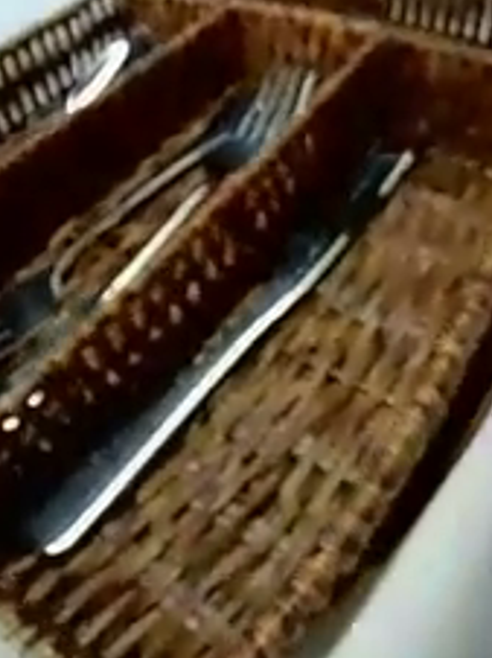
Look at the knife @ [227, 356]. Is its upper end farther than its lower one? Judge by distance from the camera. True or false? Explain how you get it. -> Ends: upper [405, 150]; lower [31, 543]
Axis, lower to upper (right, down, forward): (0.61, -0.66, 0.44)
Result: True
